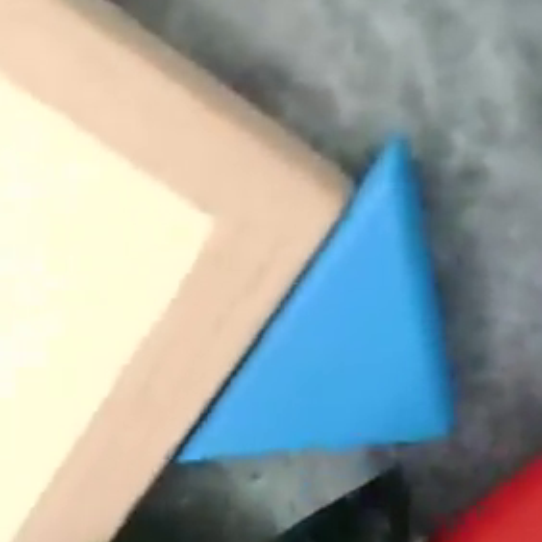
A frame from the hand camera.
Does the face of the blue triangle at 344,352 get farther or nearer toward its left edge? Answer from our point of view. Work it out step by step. Normal (right, down, forward): x=-0.21, y=0.36, z=-0.91
Result: farther
